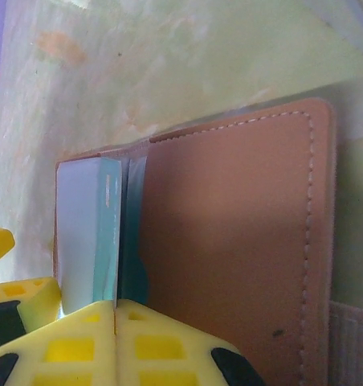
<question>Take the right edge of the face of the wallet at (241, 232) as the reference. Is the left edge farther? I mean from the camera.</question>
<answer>Yes.</answer>
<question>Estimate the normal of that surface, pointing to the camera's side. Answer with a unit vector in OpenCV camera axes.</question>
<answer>x=-0.70, y=-0.11, z=-0.70</answer>
